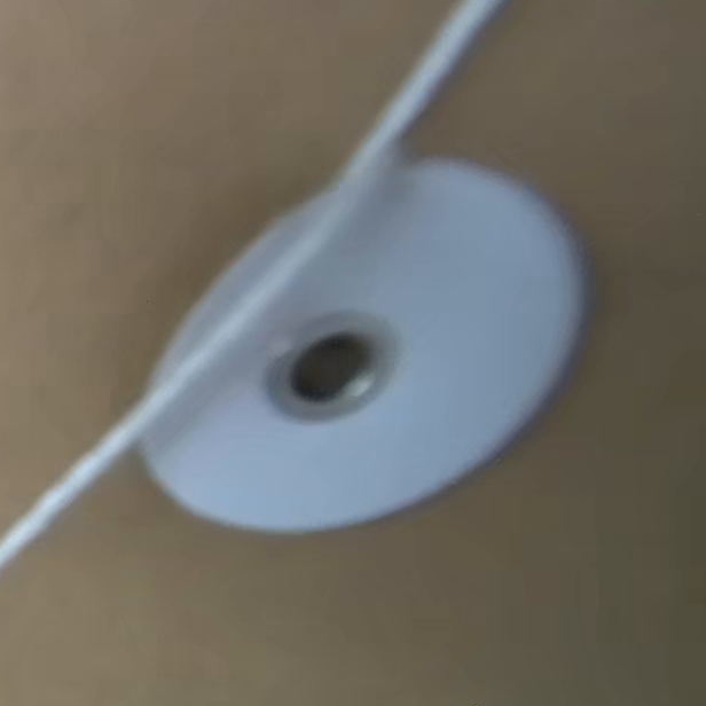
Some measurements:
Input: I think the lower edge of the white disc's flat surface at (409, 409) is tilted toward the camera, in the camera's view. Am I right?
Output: No.
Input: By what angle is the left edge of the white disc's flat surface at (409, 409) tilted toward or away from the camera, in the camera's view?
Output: Toward the camera by 20 degrees.
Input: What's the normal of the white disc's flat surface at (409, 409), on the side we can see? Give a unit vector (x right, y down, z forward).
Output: [0.30, 0.22, -0.93]
